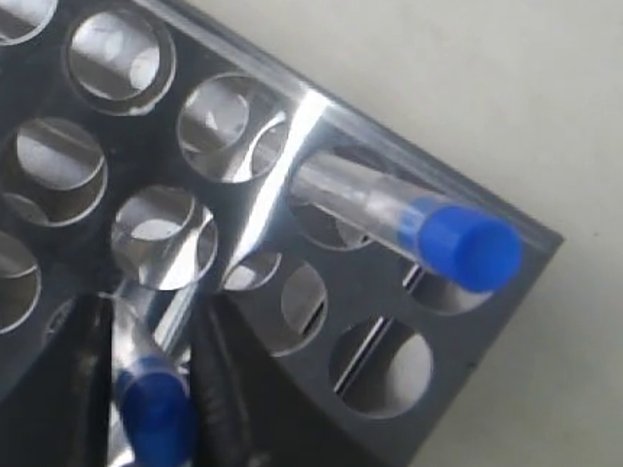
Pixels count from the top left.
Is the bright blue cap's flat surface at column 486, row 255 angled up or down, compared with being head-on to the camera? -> down
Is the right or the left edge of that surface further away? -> the right edge
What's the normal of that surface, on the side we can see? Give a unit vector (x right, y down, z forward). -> (0.39, 0.22, -0.89)
